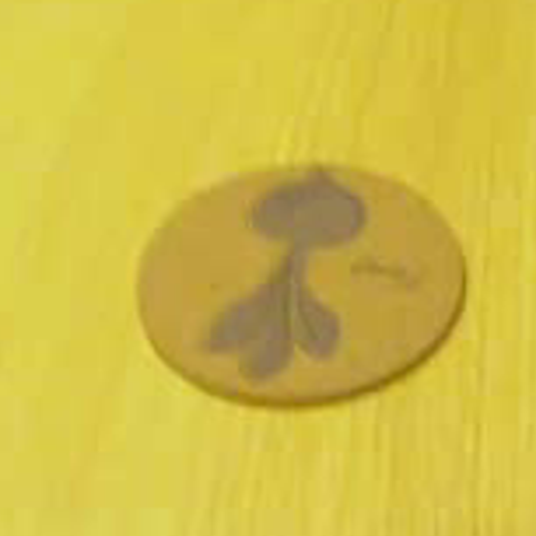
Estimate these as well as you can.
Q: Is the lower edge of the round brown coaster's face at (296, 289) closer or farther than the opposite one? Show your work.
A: Normal (right, down, forward): x=-0.09, y=-0.68, z=-0.73
Result: closer
